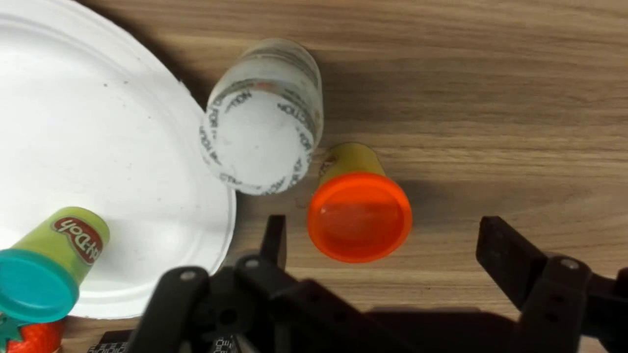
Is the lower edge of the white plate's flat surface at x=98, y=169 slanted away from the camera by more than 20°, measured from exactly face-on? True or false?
true
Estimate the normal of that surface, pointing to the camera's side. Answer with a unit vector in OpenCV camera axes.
[0.01, 0.51, -0.86]
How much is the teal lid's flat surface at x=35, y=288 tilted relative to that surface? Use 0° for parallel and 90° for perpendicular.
3°
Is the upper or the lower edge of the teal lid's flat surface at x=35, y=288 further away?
lower
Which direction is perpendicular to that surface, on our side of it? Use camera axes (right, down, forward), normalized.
[-0.03, 0.54, -0.84]
